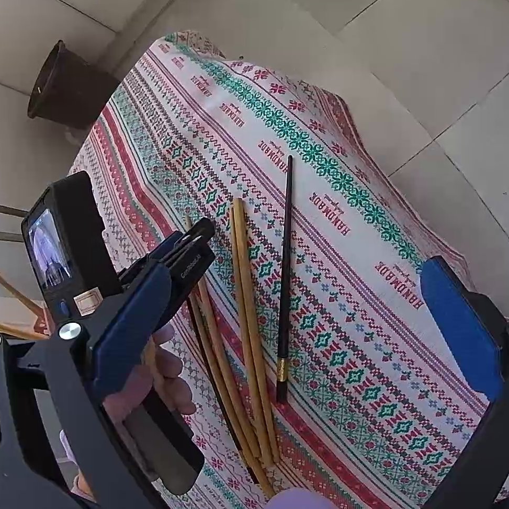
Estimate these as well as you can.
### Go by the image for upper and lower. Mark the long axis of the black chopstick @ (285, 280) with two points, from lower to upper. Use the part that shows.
(281, 403) and (290, 155)

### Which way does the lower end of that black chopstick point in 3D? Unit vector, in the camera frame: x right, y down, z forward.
[-0.05, 1.00, 0.00]

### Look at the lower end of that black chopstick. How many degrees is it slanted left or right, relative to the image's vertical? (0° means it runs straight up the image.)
2 degrees left.

